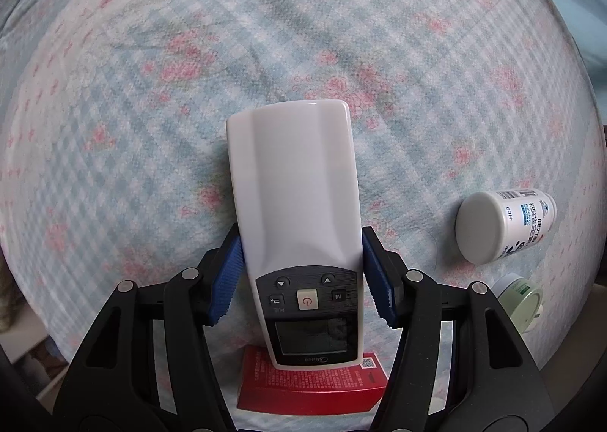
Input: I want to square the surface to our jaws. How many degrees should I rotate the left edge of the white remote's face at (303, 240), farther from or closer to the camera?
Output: turn it closer to the camera by 2°
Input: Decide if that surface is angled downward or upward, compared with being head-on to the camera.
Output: downward
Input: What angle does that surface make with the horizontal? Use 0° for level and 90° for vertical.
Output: 5°
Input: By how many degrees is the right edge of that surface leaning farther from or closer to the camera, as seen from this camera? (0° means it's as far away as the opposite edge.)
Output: closer to the camera by 2°
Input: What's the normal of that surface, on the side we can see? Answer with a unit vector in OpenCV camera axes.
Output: [-0.03, 0.24, -0.97]
